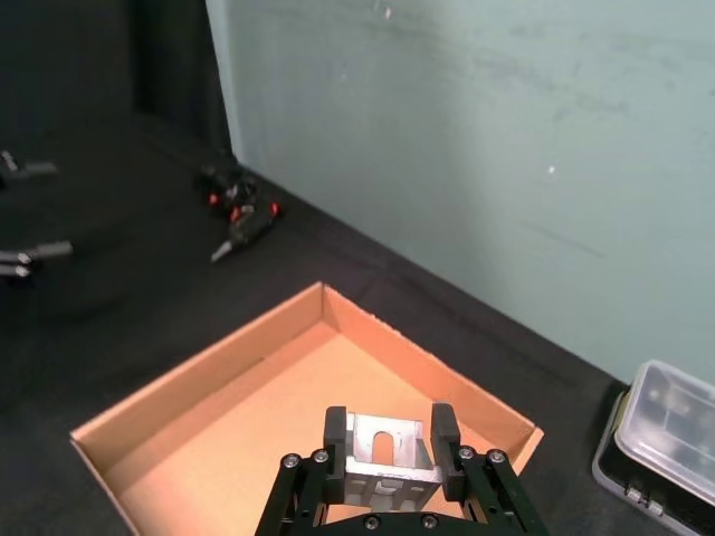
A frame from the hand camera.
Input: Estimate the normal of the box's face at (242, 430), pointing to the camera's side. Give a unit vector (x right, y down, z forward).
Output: x=0.10, y=-0.78, z=-0.62
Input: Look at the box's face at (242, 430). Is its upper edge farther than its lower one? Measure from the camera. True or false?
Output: true
